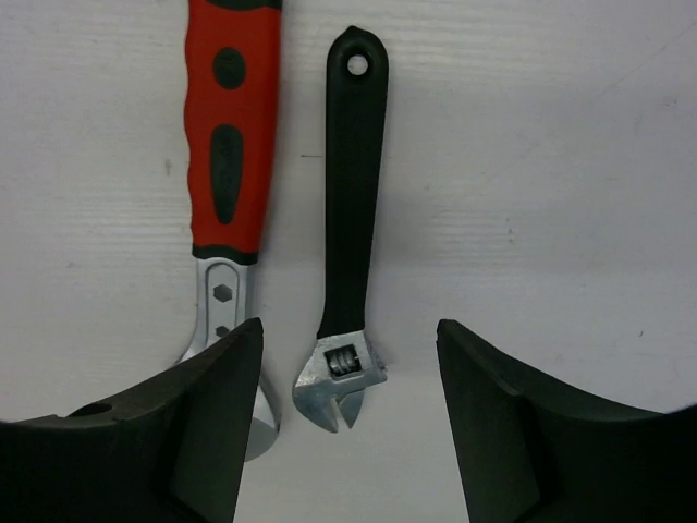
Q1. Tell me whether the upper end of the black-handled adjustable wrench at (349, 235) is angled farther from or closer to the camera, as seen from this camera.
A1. Closer to the camera.

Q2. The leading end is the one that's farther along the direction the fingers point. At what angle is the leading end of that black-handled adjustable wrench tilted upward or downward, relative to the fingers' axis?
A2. Upward by 63°.

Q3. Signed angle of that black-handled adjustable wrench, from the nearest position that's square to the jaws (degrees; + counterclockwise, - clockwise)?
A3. -4

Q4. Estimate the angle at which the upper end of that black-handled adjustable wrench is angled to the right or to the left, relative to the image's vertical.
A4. To the right by 3°.

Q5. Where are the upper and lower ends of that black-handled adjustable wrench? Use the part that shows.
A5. (361, 27) and (337, 432)

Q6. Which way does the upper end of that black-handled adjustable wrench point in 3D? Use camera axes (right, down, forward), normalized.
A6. (0.06, -0.94, -0.35)

